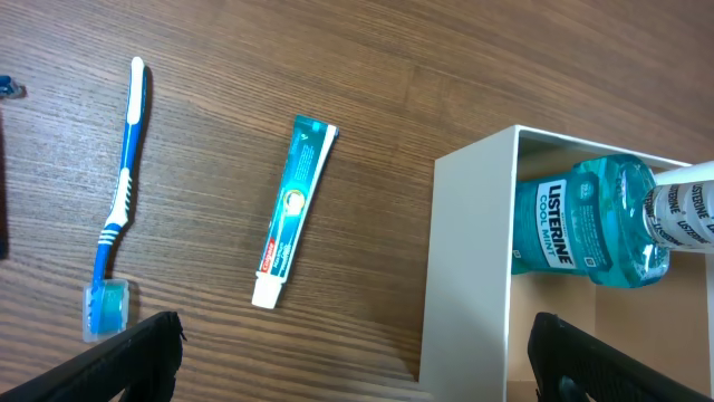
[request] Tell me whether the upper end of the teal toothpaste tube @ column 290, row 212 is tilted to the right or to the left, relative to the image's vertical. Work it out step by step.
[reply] Ends: upper column 318, row 121; lower column 260, row 306
Result: right
